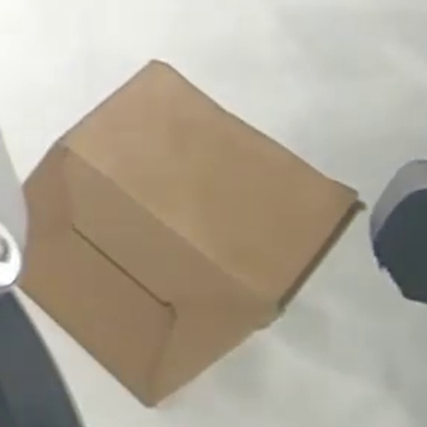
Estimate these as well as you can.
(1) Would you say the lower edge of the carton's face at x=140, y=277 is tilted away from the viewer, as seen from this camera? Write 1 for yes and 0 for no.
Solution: 1
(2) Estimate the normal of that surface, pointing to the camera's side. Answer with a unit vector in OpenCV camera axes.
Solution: x=-0.37, y=0.51, z=-0.78
